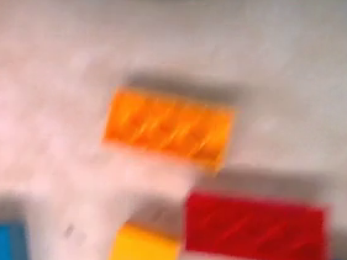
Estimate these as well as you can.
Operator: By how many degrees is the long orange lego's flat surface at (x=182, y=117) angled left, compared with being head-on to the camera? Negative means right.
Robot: 5
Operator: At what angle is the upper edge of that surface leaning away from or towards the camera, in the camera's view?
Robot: 0°
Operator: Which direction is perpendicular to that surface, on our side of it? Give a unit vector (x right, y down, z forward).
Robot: [-0.10, 0.03, -0.99]
